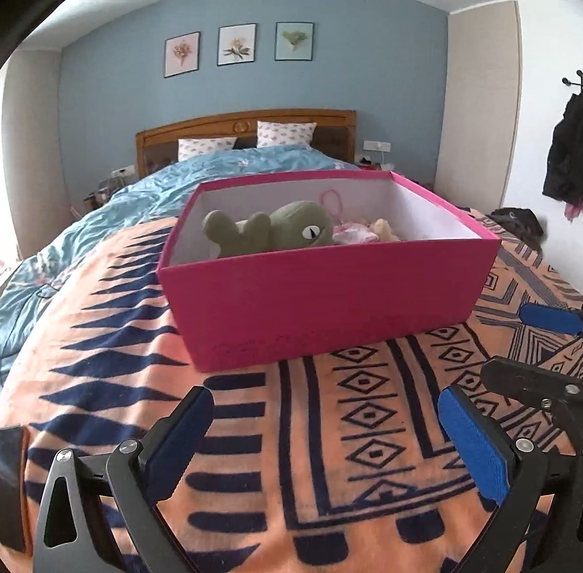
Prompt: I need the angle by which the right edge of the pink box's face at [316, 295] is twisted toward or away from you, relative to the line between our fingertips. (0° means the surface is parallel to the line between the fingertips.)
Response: 15° away

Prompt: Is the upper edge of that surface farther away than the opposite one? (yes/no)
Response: No

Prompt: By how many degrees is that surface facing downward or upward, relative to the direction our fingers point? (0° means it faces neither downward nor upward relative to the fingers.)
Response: 26° down

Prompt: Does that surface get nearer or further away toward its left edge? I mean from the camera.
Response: Nearer

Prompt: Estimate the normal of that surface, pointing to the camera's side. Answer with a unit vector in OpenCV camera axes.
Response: [0.17, 0.58, -0.80]

